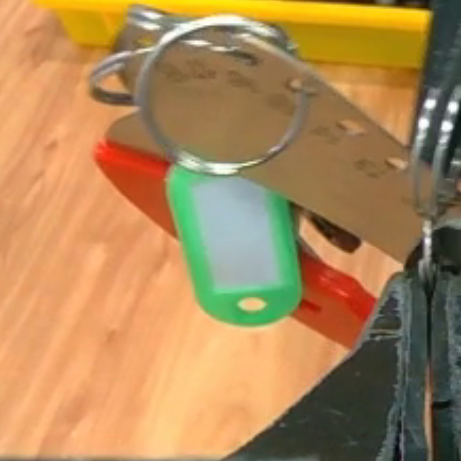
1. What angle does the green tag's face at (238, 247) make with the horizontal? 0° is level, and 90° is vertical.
74°.
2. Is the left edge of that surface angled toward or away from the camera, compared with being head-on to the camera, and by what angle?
Away from the camera by 3°.
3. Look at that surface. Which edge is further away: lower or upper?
The lower edge.
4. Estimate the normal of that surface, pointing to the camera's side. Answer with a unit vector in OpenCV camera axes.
[-0.04, 0.59, -0.81]
